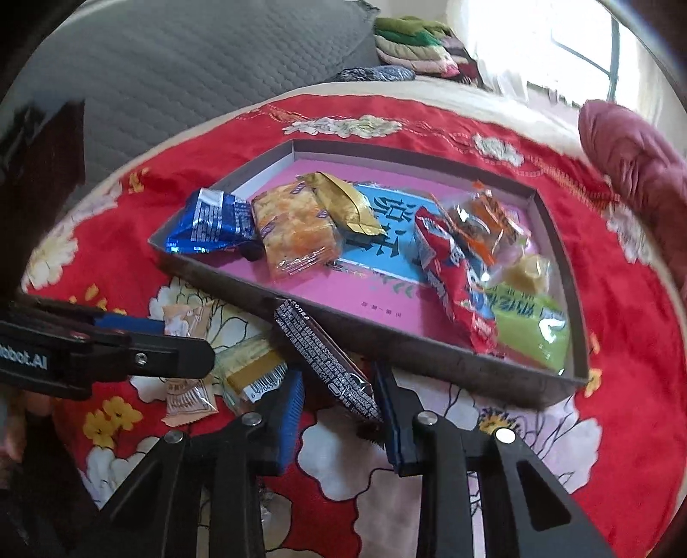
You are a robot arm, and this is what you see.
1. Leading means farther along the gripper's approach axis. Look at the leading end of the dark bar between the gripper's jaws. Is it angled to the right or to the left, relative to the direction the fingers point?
to the left
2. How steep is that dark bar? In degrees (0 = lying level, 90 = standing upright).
6°
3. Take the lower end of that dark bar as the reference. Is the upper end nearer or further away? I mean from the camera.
further away
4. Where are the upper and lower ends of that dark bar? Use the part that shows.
x=279, y=303 and x=381, y=422
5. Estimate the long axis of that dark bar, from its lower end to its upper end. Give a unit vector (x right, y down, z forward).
[-0.64, -0.63, 0.43]
